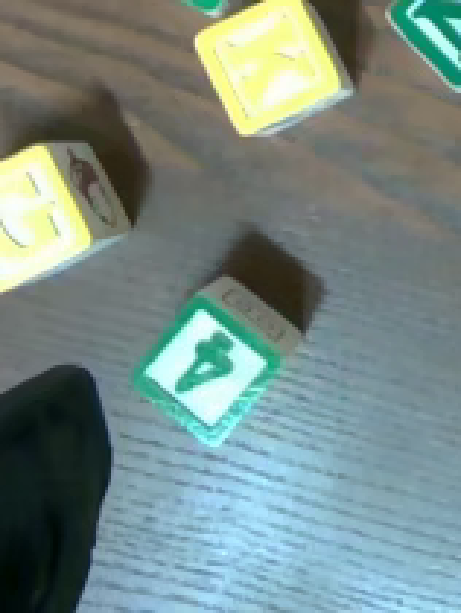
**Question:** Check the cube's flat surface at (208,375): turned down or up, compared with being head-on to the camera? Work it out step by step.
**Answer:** Normal (right, down, forward): [-0.24, 0.16, -0.96]
Result: down

